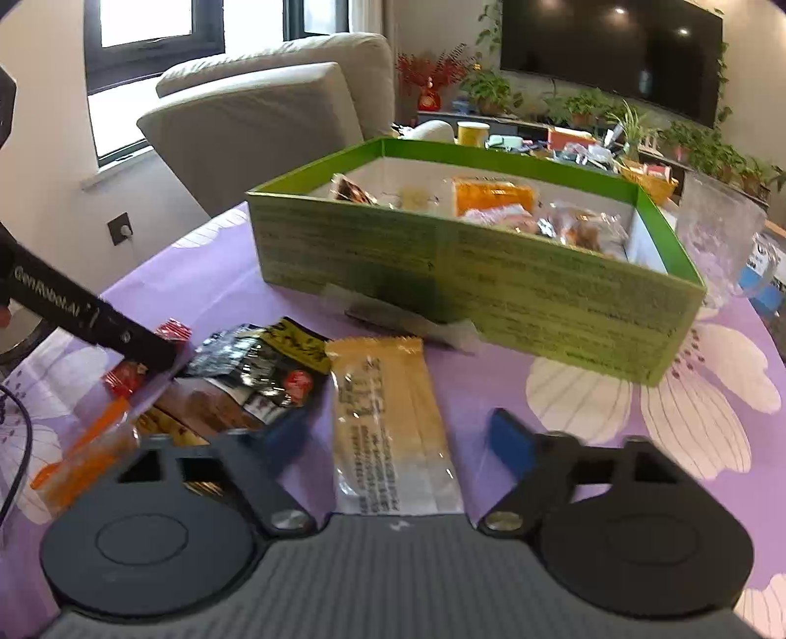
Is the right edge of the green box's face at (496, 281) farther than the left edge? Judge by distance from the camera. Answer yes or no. no
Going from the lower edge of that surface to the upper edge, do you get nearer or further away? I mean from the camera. nearer
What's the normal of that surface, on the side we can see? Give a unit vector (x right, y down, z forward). x=-0.42, y=0.57, z=-0.71
